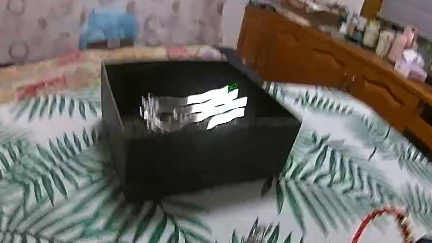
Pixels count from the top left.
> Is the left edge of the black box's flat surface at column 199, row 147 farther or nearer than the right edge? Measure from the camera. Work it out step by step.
Normal (right, down, forward): x=0.40, y=0.53, z=-0.75
Result: Nearer.
